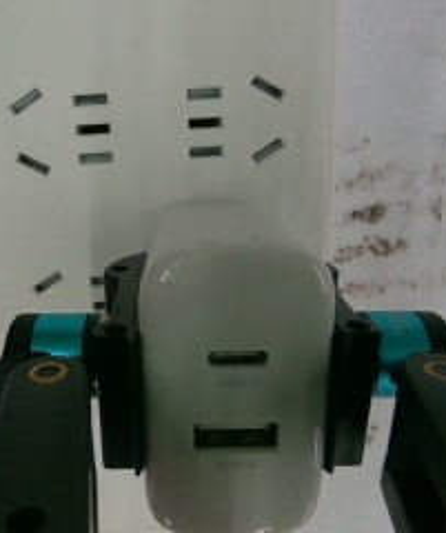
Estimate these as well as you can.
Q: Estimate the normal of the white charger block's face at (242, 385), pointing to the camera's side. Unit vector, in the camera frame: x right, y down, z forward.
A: x=0.12, y=0.24, z=-0.96
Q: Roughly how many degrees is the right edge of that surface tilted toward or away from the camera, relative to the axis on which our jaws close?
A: 0°
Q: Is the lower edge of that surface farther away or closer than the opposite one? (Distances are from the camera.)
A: Farther away
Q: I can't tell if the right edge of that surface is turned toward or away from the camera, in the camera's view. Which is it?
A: Away from the camera
